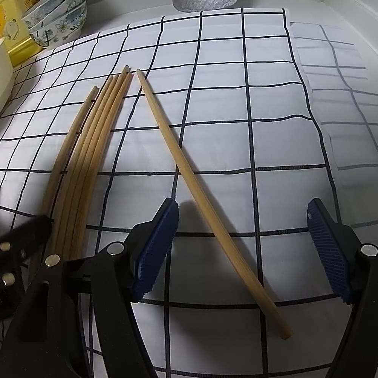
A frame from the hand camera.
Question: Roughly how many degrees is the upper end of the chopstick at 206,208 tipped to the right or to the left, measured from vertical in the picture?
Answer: 30 deg left.

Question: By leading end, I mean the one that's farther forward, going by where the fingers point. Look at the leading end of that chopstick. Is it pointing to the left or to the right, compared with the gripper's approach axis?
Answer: Left.

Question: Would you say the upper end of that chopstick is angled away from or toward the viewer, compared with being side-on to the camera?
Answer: Away.

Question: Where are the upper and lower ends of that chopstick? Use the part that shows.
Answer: 138,69 and 290,336

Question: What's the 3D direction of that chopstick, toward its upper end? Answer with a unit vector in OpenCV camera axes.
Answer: x=-0.40, y=-0.78, z=0.49

